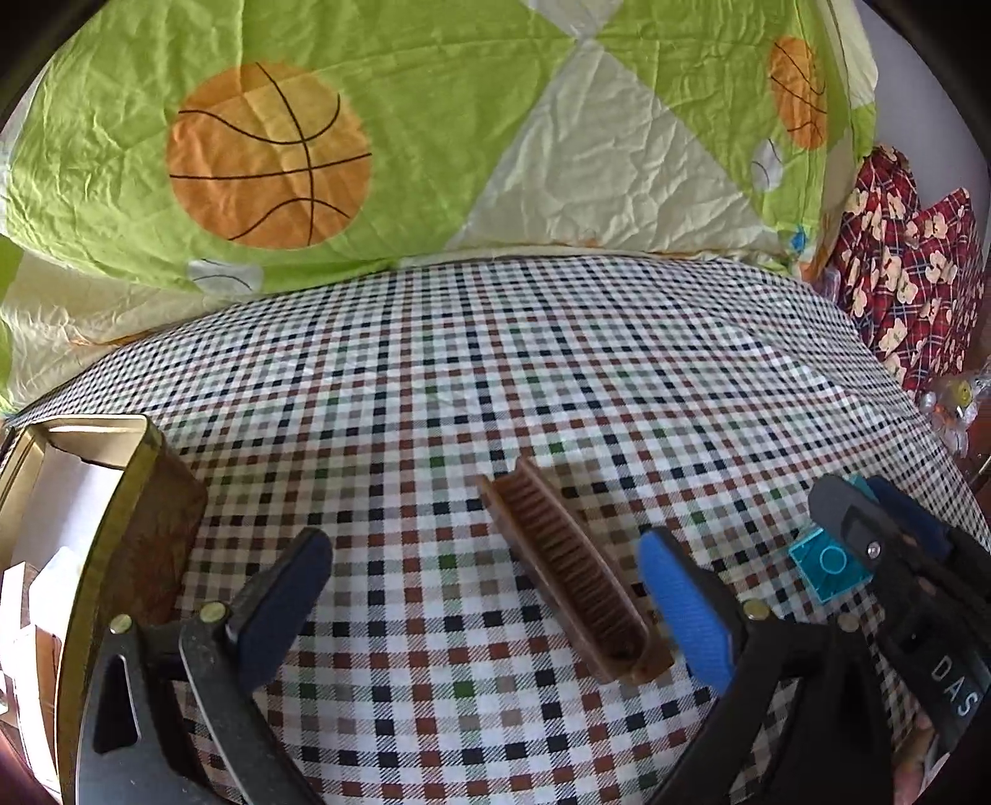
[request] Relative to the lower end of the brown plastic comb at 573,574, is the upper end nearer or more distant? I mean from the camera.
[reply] More distant.
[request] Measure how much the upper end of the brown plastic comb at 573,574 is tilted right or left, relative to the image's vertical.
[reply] 33 degrees left.
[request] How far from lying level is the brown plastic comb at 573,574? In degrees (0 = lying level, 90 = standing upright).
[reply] 0 degrees.
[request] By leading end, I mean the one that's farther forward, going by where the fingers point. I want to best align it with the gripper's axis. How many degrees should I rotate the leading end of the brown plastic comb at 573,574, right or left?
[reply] Turn it 30 degrees right.
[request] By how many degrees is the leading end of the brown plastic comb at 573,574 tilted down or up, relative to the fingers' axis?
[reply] 31 degrees up.
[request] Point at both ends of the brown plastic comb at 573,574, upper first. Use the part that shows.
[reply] 500,462 and 646,683
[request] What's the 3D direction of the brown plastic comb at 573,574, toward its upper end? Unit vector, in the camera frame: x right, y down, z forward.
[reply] (-0.46, -0.62, 0.63)
